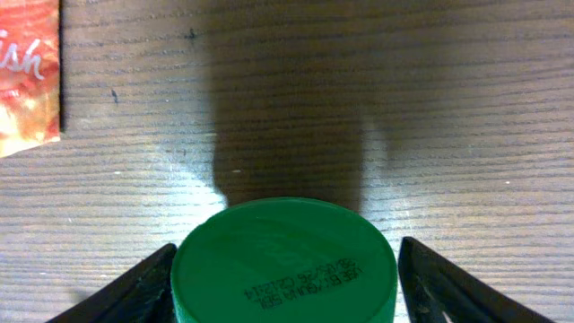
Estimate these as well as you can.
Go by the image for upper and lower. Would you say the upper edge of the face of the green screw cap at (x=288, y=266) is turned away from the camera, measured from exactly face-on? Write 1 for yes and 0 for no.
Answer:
1
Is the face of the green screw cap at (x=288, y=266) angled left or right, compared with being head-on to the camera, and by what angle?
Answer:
0°
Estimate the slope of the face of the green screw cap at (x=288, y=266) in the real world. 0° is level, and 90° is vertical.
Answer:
78°
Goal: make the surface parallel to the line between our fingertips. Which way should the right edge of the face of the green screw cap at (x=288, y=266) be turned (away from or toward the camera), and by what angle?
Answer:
0°
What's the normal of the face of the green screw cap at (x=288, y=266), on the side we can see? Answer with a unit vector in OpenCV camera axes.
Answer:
(0.00, -0.84, -0.54)
